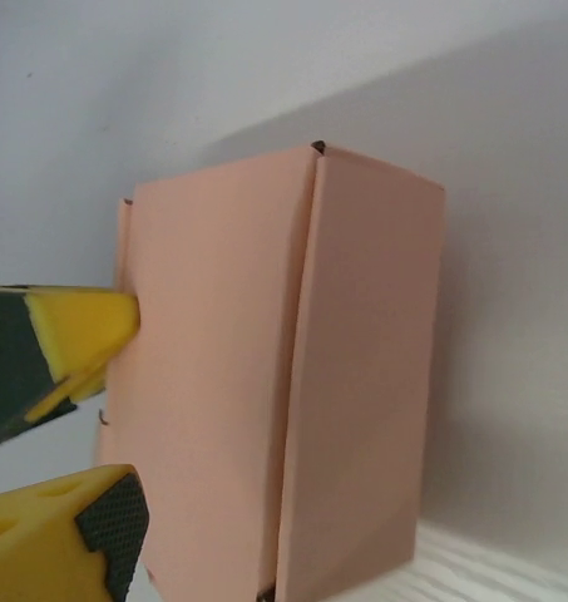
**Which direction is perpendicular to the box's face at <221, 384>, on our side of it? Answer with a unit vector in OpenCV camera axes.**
(-0.82, -0.06, -0.56)

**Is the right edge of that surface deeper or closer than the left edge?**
closer

